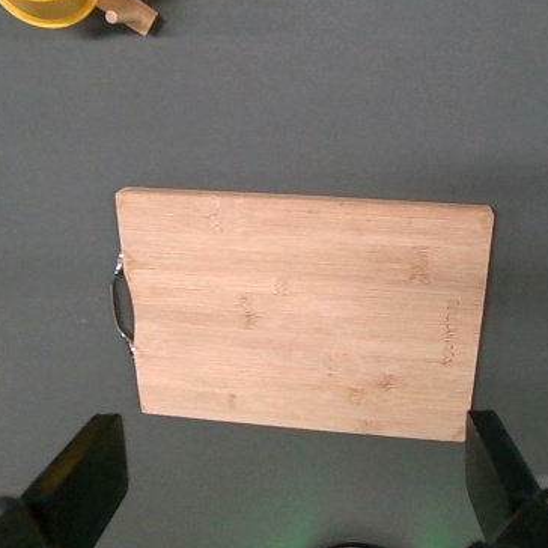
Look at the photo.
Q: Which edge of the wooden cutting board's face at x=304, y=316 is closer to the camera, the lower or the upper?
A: Upper
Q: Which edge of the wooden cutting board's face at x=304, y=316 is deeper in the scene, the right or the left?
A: Left
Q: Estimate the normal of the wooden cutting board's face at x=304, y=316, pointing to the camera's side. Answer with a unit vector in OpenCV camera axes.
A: (-0.21, 0.41, -0.89)
